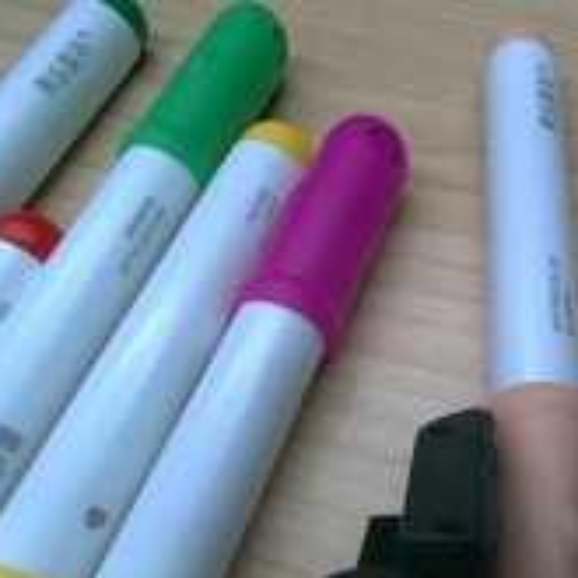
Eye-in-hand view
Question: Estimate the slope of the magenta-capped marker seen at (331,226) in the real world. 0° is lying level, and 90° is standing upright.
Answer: 2°.

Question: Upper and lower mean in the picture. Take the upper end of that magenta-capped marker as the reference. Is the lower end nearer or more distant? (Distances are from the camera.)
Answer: Nearer.

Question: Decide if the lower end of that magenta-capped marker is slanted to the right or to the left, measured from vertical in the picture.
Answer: Left.

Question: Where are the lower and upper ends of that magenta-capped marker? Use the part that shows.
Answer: (279,327) and (385,122)

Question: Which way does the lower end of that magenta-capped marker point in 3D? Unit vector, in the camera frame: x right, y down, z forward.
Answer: (-0.41, 0.77, -0.50)

